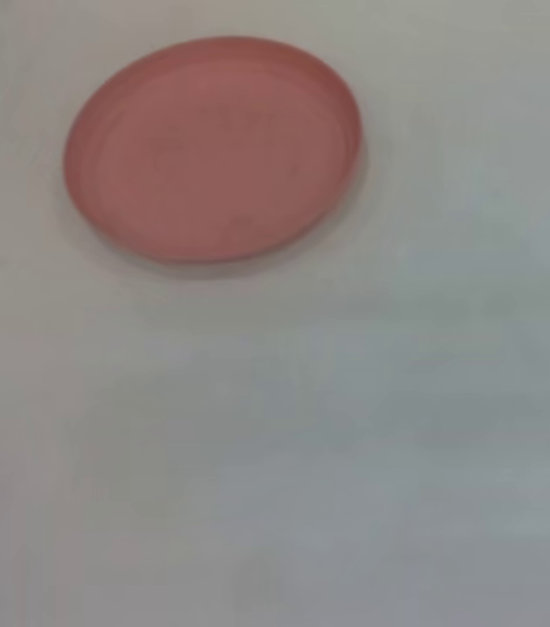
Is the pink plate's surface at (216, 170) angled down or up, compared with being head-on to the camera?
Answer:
up
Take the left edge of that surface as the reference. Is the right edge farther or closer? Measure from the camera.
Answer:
closer
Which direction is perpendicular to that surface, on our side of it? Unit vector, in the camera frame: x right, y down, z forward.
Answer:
[-0.15, -0.50, -0.85]
